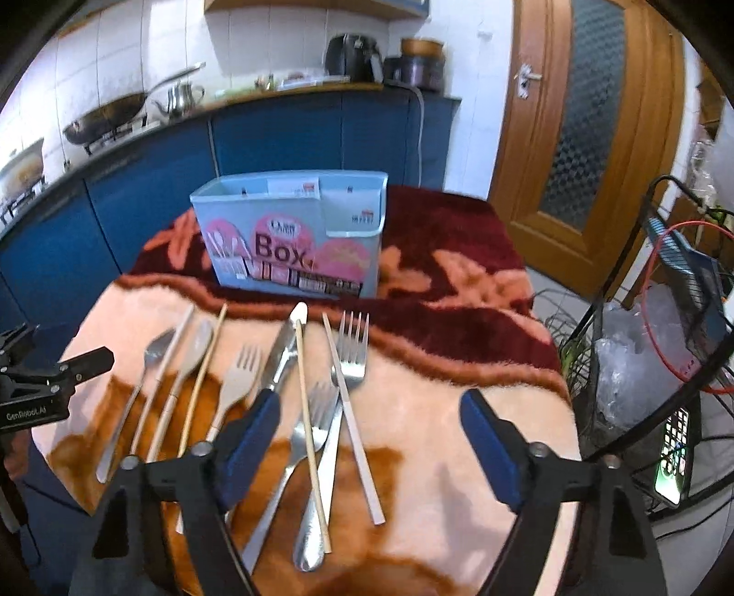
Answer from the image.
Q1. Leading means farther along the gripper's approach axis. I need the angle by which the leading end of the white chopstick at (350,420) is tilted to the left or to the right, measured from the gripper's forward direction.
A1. left by 17 degrees

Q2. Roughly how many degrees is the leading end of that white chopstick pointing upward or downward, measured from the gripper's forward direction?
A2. up by 31 degrees

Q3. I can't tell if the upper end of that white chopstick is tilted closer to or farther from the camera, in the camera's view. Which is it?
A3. farther

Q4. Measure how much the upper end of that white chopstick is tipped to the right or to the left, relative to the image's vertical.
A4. left by 15 degrees

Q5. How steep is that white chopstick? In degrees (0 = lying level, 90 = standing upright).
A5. 1 degree

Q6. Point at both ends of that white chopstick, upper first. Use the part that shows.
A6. (325,312) and (380,524)

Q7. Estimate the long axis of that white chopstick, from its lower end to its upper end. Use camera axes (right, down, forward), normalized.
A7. x=-0.25, y=-0.65, z=0.72

